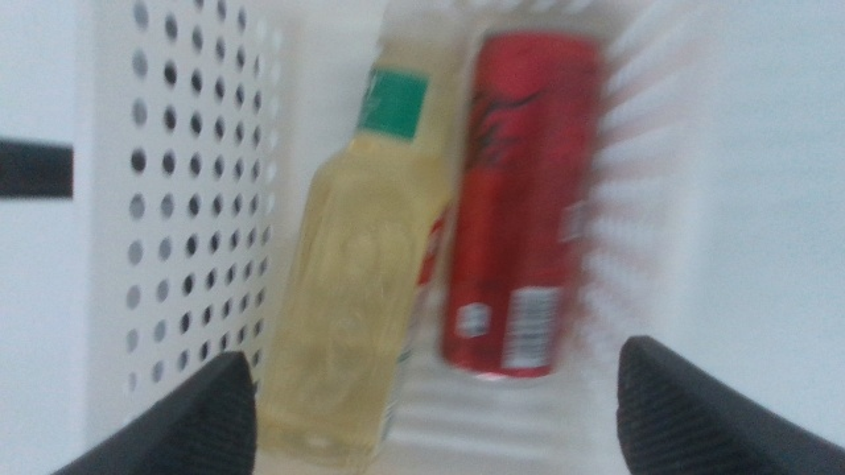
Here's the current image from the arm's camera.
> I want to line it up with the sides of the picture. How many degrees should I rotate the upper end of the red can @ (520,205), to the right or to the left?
turn it 6° left
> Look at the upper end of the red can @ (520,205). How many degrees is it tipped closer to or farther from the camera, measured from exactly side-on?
6° closer
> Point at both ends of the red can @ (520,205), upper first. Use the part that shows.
(540,25) and (502,376)
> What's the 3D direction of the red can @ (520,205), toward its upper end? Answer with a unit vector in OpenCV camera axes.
x=0.08, y=-0.98, z=-0.16
